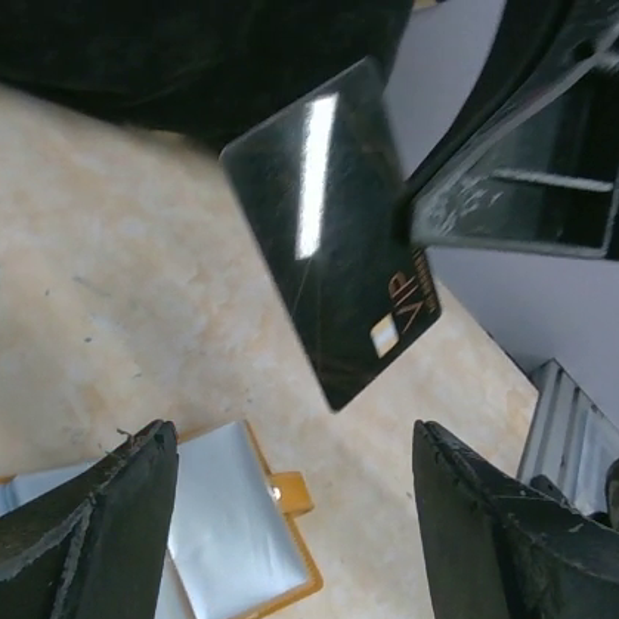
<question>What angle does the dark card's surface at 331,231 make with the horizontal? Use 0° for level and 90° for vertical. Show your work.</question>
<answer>Normal (right, down, forward): [0.63, 0.23, -0.74]
Up: [0.61, -0.55, -0.56]
Result: 47 degrees</answer>
